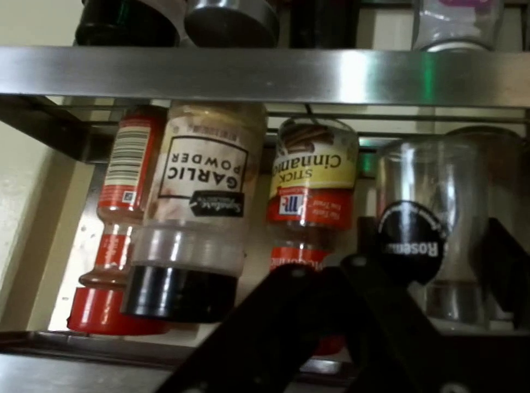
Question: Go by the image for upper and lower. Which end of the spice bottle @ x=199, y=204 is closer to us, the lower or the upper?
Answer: the lower end

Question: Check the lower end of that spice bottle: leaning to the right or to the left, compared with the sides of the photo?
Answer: to the left

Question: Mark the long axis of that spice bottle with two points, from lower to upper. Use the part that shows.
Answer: x=173, y=321 and x=225, y=92

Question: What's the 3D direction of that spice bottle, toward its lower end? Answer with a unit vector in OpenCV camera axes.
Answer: [-0.17, 0.96, -0.23]

